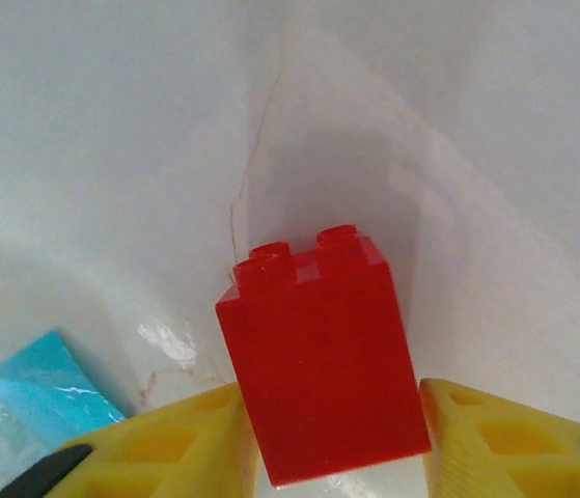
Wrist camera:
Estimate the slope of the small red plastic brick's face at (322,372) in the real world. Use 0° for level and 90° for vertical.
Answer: 0°
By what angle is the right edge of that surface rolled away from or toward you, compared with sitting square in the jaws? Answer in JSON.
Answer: {"direction": "away", "degrees": 2}
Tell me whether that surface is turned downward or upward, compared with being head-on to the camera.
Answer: down
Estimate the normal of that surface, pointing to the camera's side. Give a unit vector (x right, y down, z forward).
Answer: (-0.08, 0.16, -0.98)
